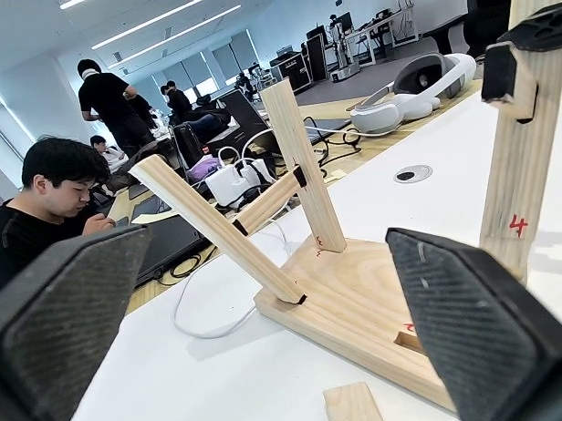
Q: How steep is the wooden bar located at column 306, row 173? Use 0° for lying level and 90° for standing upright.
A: 87 degrees
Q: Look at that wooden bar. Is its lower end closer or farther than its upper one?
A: Farther
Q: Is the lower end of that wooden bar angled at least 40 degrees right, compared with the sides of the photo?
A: No
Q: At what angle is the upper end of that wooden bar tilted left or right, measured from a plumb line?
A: Right by 2 degrees
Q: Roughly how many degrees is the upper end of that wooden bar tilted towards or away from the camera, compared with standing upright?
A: Away by 2 degrees
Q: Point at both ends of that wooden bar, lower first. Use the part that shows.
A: column 335, row 253 and column 274, row 85
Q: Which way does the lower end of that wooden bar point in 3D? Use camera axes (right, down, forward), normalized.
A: (0.37, 0.84, 0.39)
